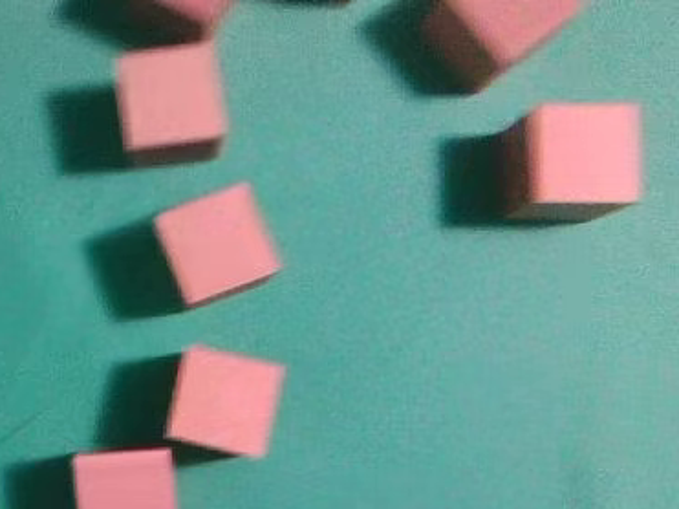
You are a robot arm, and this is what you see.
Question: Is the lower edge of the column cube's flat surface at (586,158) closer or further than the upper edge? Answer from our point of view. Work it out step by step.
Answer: Normal (right, down, forward): [0.18, -0.17, -0.97]
Result: Closer.

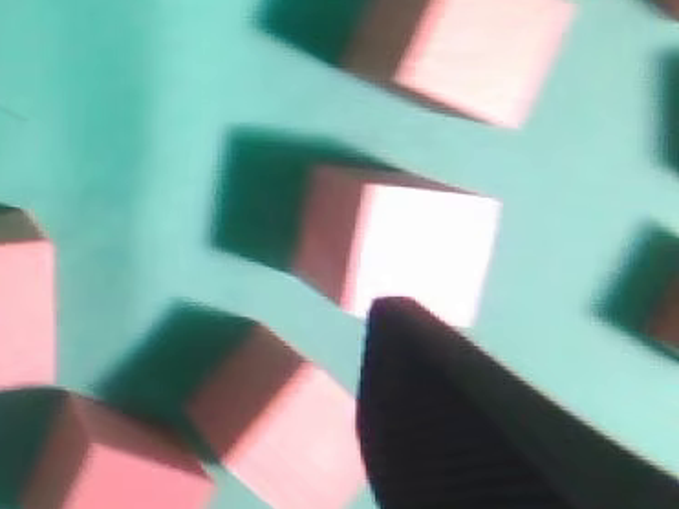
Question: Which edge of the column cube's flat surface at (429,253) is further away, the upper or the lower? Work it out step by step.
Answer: Normal (right, down, forward): [0.44, 0.29, -0.85]
Result: Lower.

